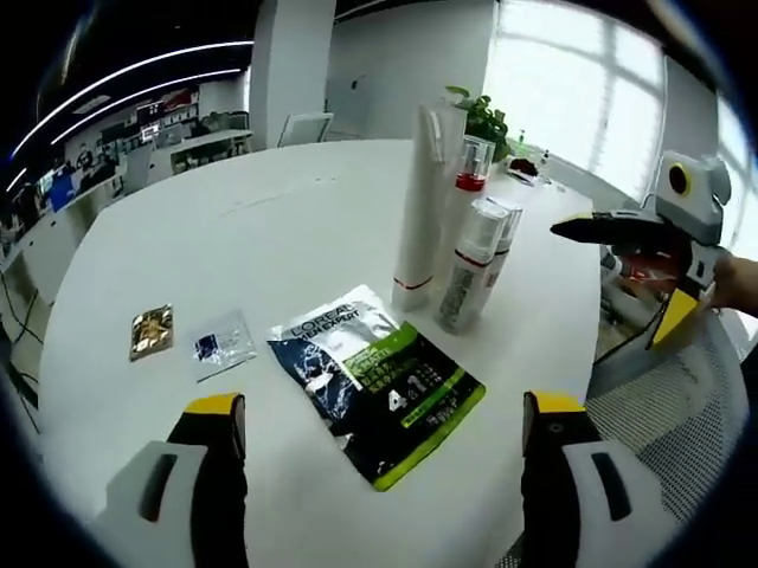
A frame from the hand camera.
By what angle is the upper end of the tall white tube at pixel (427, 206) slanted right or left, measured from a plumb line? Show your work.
Ends: upper (446, 102); lower (404, 311)
Axis, lower to upper (right, down, forward): (0.10, -0.78, -0.61)
Up: (0.10, -0.76, -0.64)
Result: 0°

